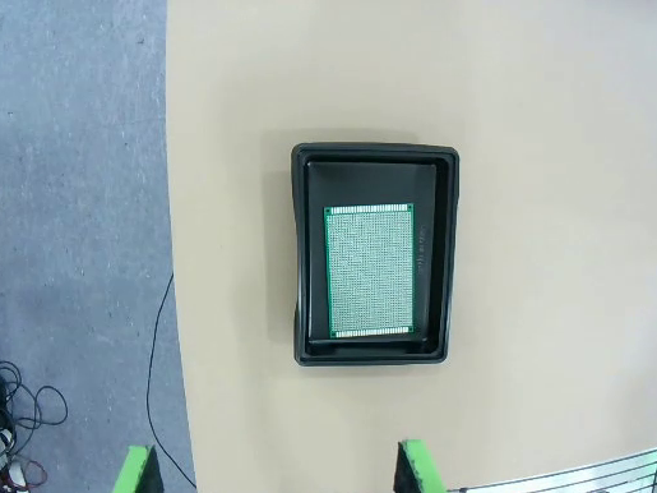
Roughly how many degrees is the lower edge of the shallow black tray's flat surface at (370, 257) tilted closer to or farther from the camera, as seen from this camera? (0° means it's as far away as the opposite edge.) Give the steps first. Normal (right, down, forward): (0.09, 0.15, -0.99)
Result: 10° farther
